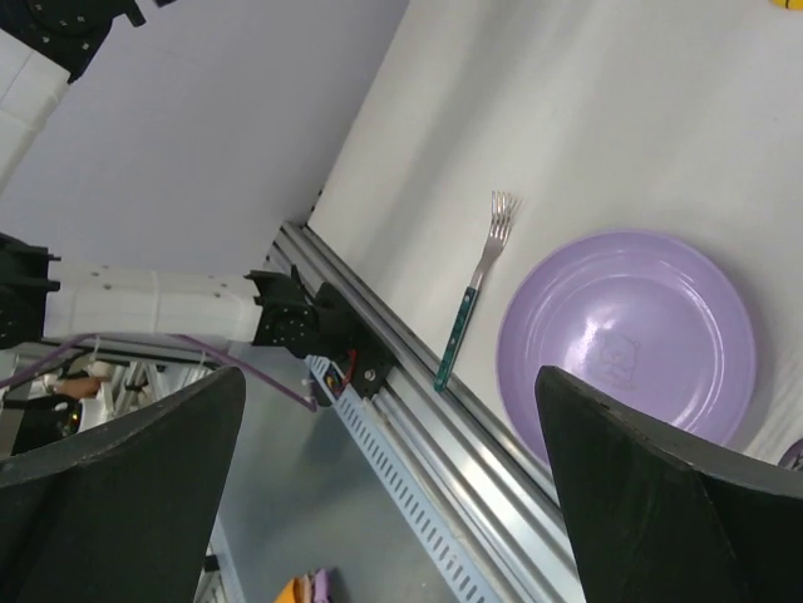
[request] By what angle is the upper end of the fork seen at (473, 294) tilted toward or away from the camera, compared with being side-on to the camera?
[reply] toward by 1 degree
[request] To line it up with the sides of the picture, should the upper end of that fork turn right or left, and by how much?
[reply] turn it left by 22 degrees
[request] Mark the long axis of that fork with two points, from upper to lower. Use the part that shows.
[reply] (512, 194) and (434, 391)
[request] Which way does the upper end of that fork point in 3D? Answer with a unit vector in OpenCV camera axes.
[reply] x=0.36, y=-0.93, z=-0.09
